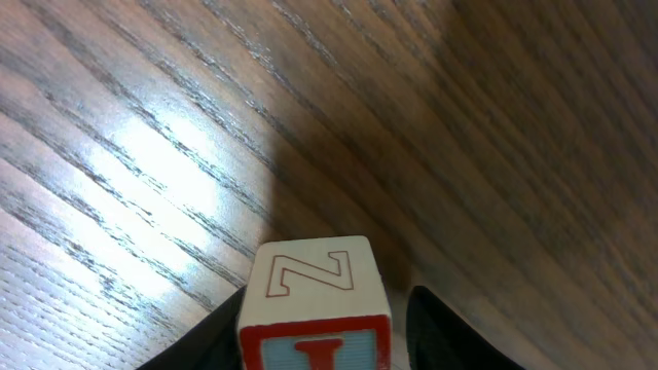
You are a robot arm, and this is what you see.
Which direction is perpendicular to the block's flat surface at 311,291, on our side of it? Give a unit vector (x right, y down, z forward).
x=-0.06, y=-0.93, z=-0.37

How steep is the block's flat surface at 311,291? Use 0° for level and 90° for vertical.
89°.

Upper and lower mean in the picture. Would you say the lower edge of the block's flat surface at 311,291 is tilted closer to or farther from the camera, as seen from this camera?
Closer to the camera.

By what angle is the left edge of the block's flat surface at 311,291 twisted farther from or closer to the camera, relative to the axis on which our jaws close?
Farther from the camera by 4°.

